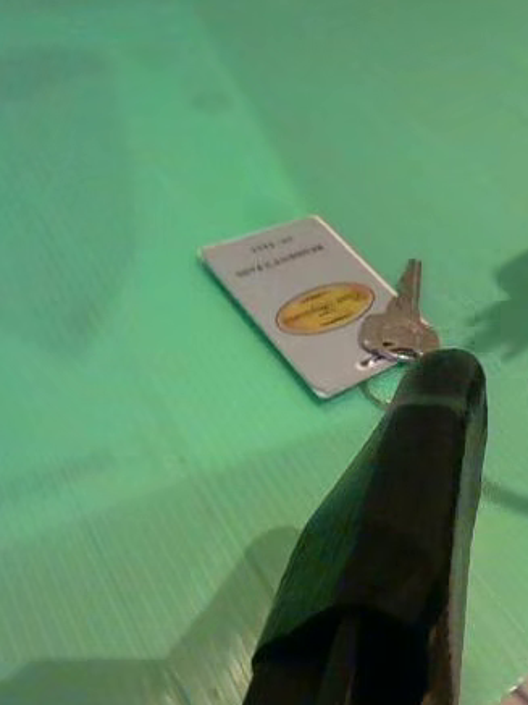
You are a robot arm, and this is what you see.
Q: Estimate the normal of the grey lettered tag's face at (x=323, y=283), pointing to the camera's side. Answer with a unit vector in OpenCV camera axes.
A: x=-0.04, y=-0.66, z=-0.75
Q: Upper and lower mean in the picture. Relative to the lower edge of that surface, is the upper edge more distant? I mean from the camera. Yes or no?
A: yes
